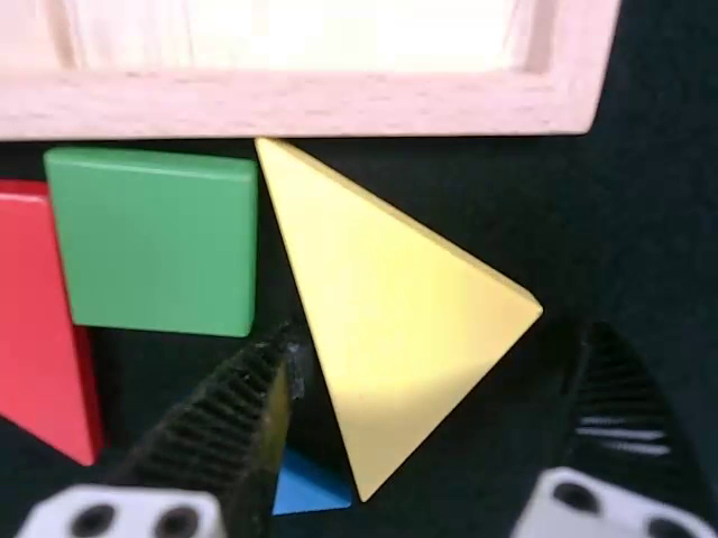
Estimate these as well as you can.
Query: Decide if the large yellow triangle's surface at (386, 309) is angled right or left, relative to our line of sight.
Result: Right
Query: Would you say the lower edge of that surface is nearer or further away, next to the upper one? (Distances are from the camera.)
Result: Further away
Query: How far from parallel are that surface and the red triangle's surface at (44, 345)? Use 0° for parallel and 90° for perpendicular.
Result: 2 deg
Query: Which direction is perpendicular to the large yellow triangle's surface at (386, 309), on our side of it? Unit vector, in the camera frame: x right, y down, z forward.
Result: [0.10, 0.45, -0.89]
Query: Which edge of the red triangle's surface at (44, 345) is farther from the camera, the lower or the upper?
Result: Lower
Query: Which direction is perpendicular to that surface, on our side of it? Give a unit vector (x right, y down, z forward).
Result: [0.11, 0.48, -0.87]
